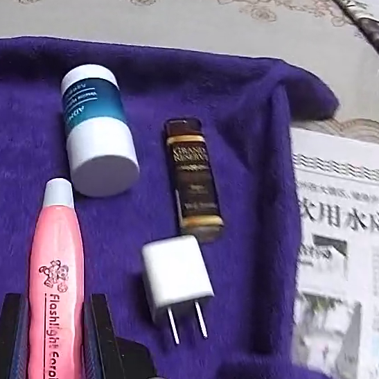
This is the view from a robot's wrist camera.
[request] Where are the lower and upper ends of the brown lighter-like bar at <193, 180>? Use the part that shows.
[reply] <205, 243> and <179, 117>
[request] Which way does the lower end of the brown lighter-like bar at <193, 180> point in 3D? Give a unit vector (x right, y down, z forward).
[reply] x=0.16, y=0.81, z=-0.56
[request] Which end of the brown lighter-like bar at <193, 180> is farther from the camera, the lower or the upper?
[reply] upper
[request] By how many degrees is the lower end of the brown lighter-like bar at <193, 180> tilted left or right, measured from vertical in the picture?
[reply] right by 12 degrees
